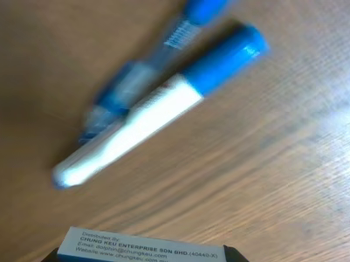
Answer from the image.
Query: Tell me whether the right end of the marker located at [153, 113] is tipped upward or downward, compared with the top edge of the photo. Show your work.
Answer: Ends: right [262, 36]; left [55, 185]
Result: Up.
